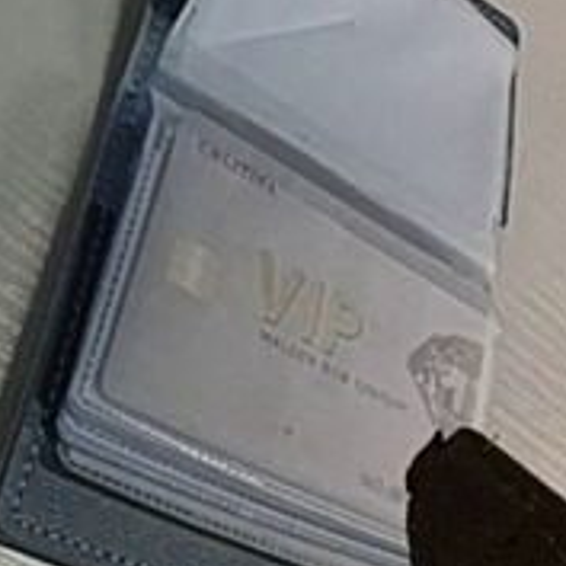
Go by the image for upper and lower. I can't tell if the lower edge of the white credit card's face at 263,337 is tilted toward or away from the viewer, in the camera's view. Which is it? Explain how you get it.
Normal (right, down, forward): x=0.65, y=-0.19, z=-0.73
Result: Toward.
